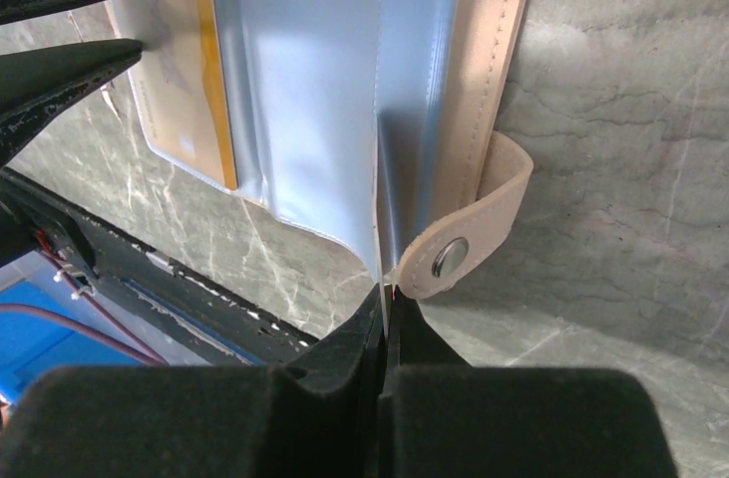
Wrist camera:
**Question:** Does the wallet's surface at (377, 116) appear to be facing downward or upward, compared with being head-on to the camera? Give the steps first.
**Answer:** Normal (right, down, forward): (-0.58, 0.52, -0.62)
Result: Downward

